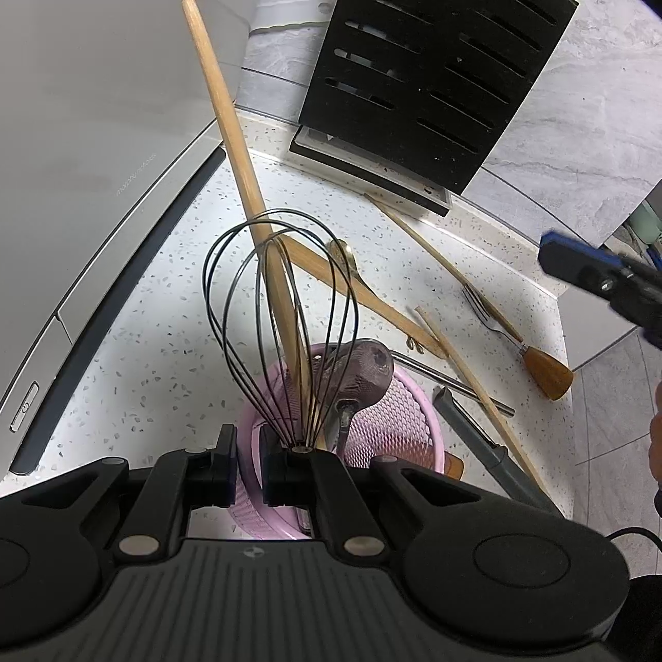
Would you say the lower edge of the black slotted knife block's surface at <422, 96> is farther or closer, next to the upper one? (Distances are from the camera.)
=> Farther.
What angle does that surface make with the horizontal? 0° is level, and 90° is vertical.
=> 90 degrees.
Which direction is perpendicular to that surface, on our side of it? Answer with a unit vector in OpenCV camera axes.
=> (-0.20, 0.79, -0.57)
